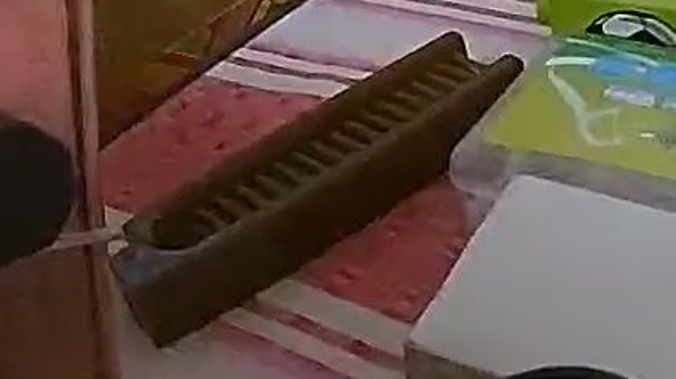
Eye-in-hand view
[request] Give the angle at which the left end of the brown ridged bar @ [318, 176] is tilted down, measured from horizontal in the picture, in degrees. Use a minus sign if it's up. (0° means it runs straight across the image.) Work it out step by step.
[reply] Ends: left [128, 309]; right [512, 48]
Result: 34
